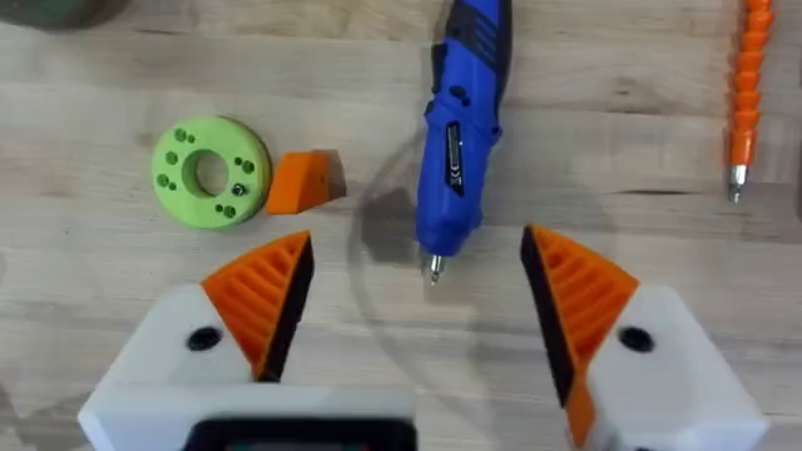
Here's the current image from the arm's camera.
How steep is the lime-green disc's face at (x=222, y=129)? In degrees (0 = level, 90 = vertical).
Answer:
0 deg.
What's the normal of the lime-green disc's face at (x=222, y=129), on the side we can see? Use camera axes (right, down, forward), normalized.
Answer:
x=-0.07, y=0.14, z=-0.99
